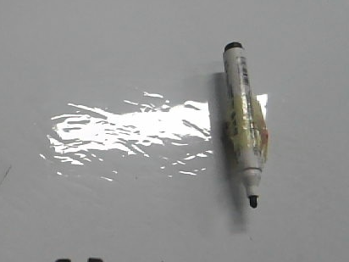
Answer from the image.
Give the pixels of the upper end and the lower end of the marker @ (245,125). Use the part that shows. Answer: (234,42) and (256,207)
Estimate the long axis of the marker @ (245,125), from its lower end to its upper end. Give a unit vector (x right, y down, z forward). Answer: x=-0.08, y=-0.92, z=0.38
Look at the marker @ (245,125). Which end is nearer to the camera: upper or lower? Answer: Lower
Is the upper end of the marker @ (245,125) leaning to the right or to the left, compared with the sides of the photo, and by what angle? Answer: 8° left
